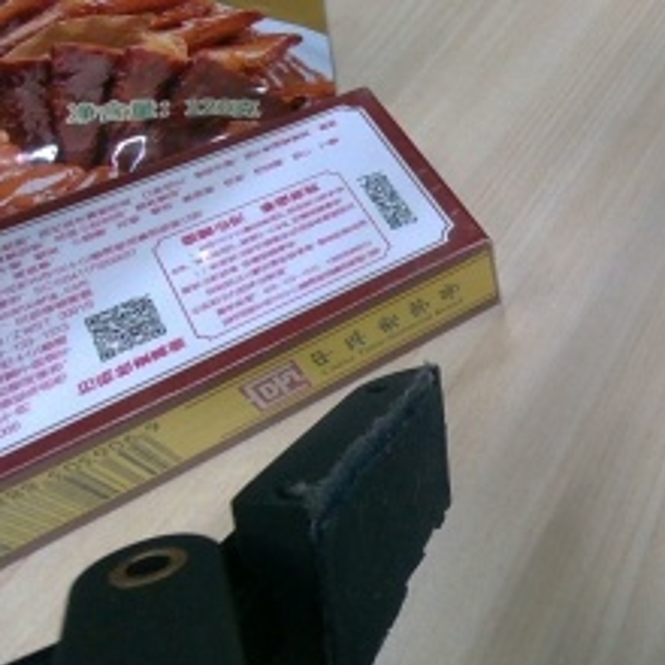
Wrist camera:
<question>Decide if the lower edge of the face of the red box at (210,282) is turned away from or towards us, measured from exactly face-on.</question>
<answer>towards</answer>
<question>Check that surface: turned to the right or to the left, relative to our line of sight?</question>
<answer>left</answer>
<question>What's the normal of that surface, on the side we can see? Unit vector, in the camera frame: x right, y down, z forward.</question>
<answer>x=-0.29, y=-0.52, z=-0.80</answer>
